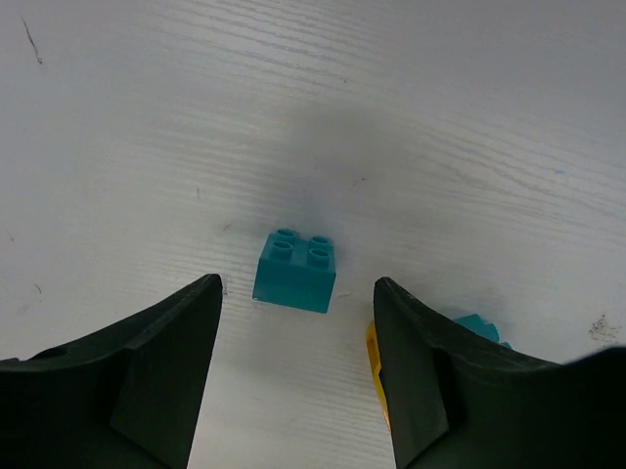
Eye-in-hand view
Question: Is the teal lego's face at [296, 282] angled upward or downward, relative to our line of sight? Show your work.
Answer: Normal (right, down, forward): (0.00, 0.26, -0.97)
Result: Downward.

